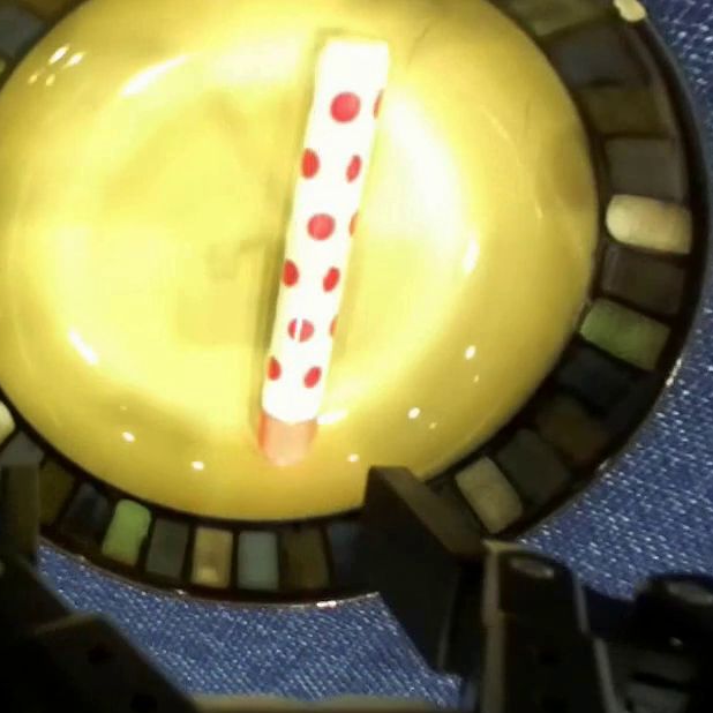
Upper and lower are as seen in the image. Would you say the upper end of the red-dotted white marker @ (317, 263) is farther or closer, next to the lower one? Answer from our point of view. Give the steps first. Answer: Ends: upper (357, 39); lower (282, 465)
Axis, lower to upper (right, down, forward): (0.17, -0.90, -0.41)
Result: closer
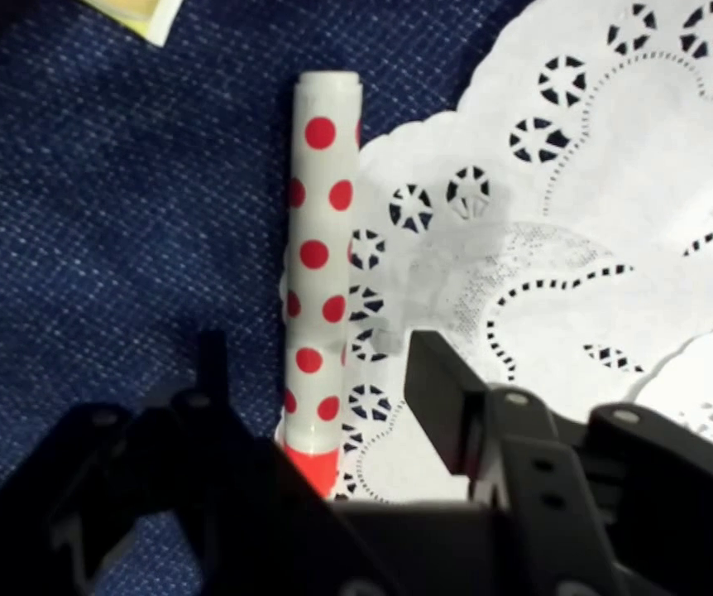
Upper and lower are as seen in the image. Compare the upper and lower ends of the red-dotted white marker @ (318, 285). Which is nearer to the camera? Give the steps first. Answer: Ends: upper (329, 71); lower (307, 494)
Axis, lower to upper (right, down, forward): (0.07, -0.93, -0.35)
Result: upper
